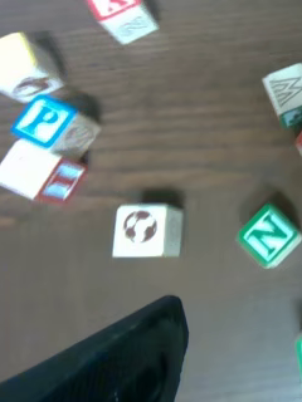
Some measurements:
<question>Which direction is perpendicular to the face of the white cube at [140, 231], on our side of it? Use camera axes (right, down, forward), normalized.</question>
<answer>(-0.41, -0.13, -0.90)</answer>
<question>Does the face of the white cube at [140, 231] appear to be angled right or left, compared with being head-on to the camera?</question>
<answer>left</answer>
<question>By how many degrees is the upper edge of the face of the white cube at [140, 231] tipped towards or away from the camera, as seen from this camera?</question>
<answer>4° away</answer>
